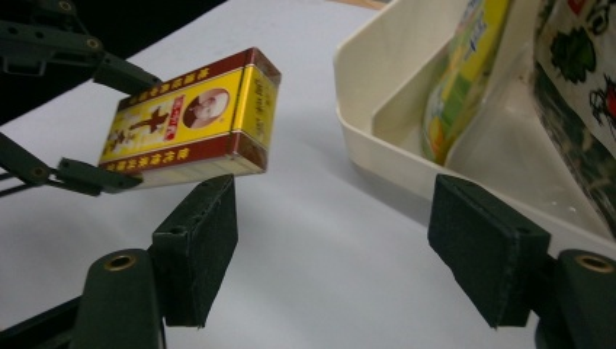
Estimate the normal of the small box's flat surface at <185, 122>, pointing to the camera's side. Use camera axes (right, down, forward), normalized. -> (-0.50, -0.33, -0.80)
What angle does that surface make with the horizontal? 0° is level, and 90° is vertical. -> 27°
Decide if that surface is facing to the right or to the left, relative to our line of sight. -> left
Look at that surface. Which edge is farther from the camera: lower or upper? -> upper
